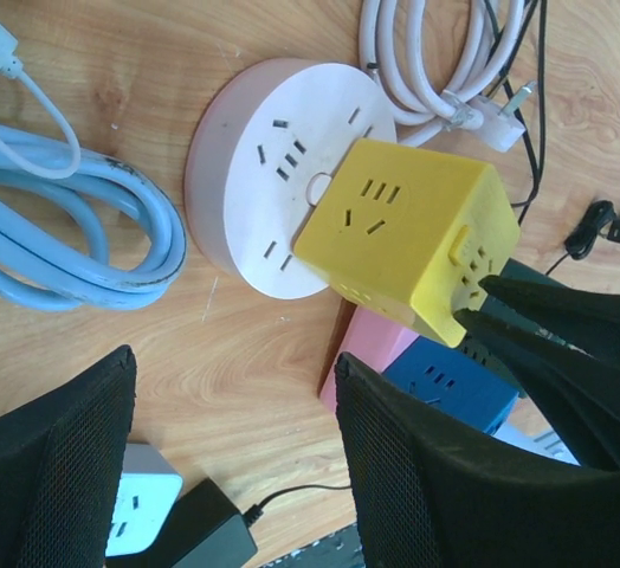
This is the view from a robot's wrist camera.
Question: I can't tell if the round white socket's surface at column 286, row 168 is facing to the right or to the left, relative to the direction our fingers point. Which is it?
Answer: Right.

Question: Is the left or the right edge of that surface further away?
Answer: Right.

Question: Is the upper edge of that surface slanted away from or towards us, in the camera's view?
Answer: Towards.

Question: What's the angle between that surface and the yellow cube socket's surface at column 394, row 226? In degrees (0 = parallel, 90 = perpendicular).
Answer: 88°.

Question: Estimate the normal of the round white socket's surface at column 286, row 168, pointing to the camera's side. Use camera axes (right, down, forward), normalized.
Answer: (0.69, 0.37, -0.63)

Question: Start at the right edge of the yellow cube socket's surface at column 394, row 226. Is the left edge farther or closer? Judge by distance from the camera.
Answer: Farther.

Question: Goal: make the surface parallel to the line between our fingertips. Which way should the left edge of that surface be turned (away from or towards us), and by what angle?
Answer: Turn it towards us by 37°.

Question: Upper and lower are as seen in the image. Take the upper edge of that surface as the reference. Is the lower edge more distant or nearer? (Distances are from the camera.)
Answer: Nearer.

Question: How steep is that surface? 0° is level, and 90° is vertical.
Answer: 88°.

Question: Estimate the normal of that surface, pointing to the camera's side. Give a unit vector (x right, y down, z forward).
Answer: (-0.49, -0.36, -0.80)

